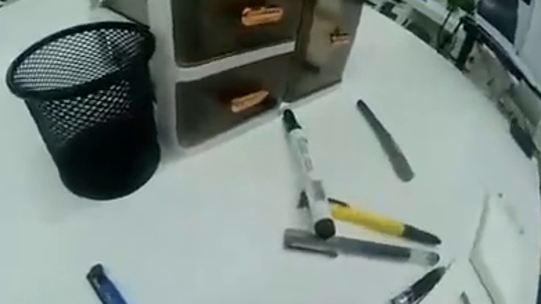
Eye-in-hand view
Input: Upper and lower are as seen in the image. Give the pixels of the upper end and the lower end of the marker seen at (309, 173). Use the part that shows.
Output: (285, 109) and (327, 238)
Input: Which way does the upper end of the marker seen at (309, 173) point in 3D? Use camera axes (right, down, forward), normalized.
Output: x=-0.15, y=-0.63, z=0.76
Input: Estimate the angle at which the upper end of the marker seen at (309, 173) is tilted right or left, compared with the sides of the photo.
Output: left by 18°
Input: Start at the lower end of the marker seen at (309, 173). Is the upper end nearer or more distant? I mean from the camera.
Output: more distant
